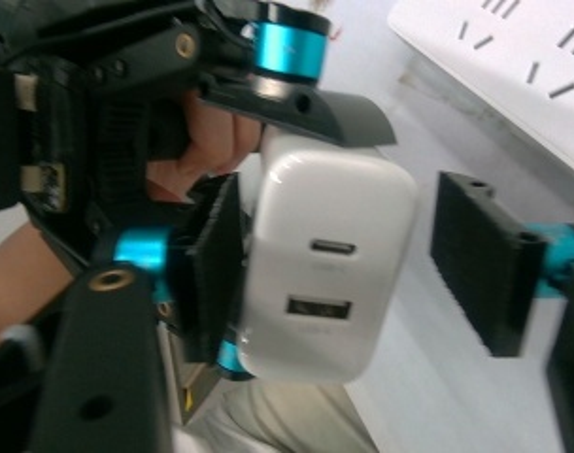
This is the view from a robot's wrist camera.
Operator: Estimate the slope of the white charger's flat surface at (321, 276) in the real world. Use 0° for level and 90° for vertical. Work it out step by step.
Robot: Normal (right, down, forward): [-0.04, 0.36, -0.93]
Up: [-0.79, -0.26, -0.56]
Result: 63°
